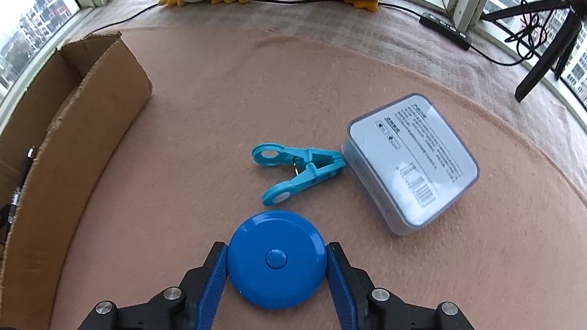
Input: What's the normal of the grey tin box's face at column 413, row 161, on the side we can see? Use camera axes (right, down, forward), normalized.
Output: (-0.03, -0.42, -0.91)
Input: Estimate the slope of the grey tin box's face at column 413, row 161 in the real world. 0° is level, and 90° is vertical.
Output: 1°
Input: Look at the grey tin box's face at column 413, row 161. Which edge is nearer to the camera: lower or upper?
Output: Lower
